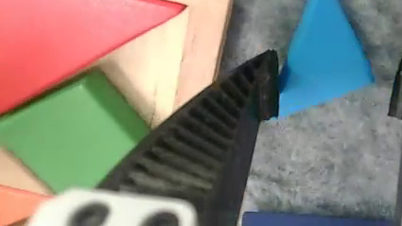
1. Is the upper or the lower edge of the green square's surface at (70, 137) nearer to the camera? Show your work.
Normal (right, down, forward): (-0.21, 0.62, -0.76)
Result: Upper.
